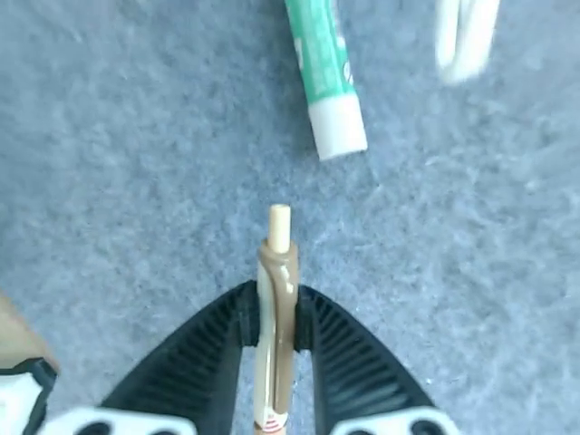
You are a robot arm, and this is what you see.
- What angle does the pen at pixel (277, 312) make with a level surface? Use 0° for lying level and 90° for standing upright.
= 10°
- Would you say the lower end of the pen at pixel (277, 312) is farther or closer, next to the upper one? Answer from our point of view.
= farther
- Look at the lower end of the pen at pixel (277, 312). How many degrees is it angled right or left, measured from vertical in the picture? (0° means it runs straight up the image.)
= 3° left
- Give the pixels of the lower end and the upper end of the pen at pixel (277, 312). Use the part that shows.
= (271, 434) and (282, 204)
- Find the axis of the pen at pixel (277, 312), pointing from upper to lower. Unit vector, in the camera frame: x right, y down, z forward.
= (-0.05, 0.97, 0.22)
